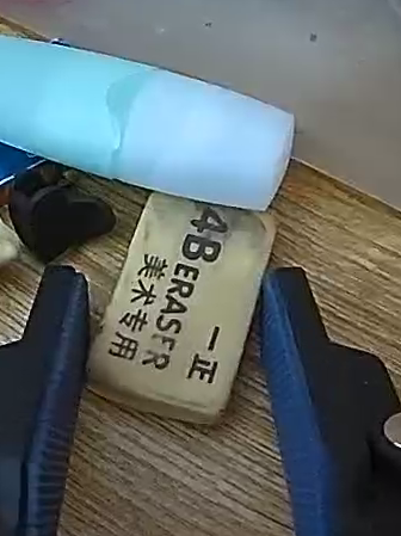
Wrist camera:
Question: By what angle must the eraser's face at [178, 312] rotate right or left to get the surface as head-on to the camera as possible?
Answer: Turn it left by 2°

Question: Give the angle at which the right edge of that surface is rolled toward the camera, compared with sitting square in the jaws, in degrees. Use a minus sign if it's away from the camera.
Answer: 0

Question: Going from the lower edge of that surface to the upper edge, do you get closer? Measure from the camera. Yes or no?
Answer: No

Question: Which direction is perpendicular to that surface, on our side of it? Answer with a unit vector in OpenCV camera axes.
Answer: (0.05, -0.35, -0.94)

